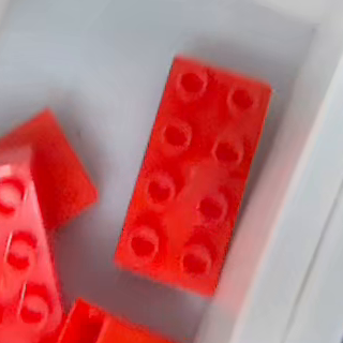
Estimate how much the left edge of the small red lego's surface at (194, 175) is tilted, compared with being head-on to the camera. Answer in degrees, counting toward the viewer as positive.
3
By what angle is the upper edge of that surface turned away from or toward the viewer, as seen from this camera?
Away from the viewer by 5°.
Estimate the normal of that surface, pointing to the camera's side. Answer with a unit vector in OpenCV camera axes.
x=0.02, y=-0.09, z=-1.00
